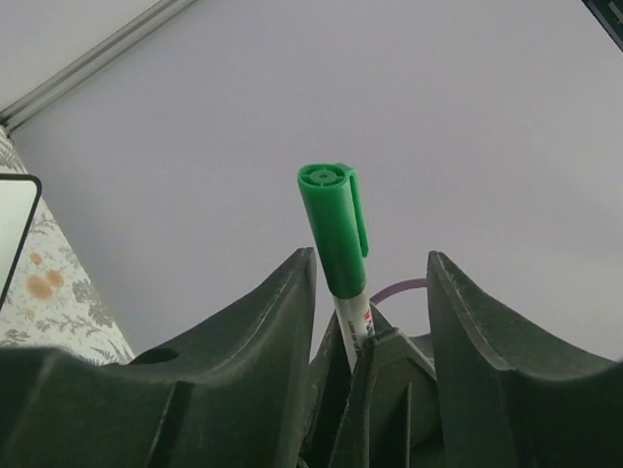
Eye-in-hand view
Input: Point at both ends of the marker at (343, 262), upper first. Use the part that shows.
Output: (324, 162) and (363, 367)
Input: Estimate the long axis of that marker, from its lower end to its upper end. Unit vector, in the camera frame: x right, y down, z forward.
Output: x=-0.17, y=-0.71, z=-0.69
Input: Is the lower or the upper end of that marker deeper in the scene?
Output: Lower
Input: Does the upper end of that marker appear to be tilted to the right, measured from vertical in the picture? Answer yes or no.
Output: No
